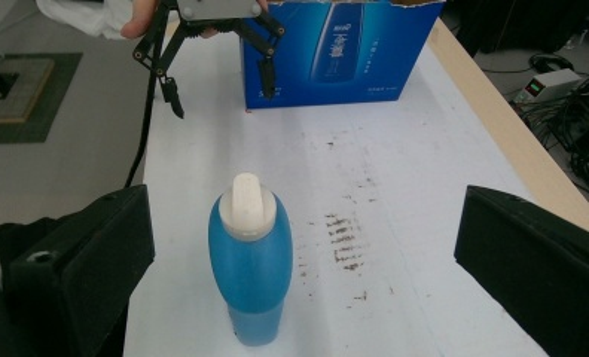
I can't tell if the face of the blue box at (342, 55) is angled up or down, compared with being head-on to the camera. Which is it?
Down
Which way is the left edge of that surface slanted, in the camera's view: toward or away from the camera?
Toward the camera
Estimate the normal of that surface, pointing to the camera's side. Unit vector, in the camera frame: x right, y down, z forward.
x=0.16, y=0.82, z=-0.55
